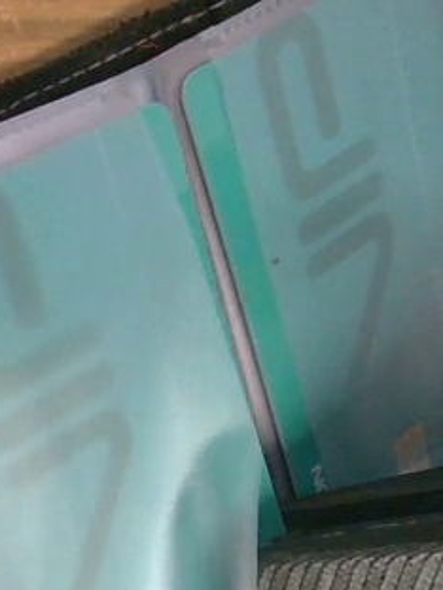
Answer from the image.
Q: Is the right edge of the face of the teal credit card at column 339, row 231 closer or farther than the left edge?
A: farther
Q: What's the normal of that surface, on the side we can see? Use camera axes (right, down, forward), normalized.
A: (0.78, -0.02, -0.62)
